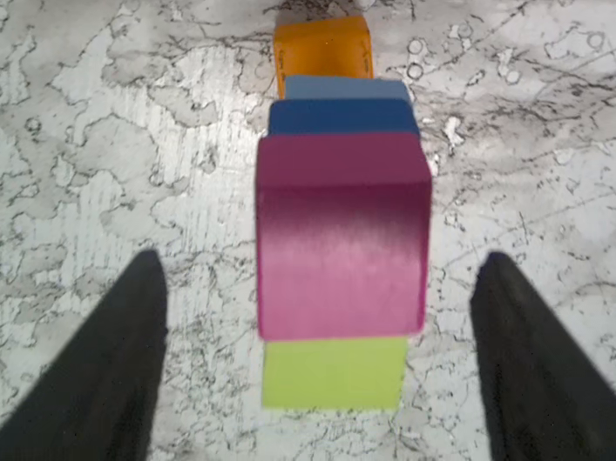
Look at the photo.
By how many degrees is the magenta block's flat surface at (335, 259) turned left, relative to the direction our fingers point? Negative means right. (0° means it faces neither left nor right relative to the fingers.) -2
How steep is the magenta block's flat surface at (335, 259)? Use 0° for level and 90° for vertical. 2 deg.
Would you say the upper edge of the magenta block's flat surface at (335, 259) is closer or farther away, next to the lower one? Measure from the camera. Closer.
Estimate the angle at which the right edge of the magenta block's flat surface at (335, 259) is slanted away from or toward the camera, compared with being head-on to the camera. Away by 5 deg.
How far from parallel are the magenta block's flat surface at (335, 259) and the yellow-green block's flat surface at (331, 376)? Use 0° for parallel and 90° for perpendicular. 4 deg.
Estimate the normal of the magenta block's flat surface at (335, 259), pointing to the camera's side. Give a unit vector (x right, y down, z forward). x=0.03, y=0.61, z=-0.79
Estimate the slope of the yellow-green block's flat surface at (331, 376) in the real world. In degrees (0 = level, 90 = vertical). 2 deg.
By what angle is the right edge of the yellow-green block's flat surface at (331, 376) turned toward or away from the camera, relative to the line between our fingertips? Away by 3 deg.
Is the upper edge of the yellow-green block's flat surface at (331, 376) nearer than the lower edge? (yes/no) Yes.
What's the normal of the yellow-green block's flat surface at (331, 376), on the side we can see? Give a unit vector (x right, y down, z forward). x=0.06, y=0.66, z=-0.75
